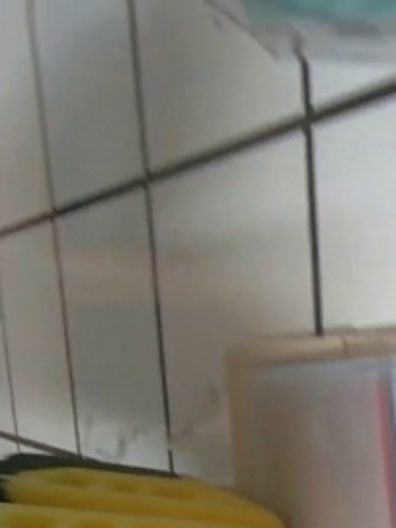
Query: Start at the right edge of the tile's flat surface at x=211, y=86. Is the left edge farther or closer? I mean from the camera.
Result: farther
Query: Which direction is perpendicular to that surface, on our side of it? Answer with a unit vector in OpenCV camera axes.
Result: (-0.92, -0.01, -0.39)
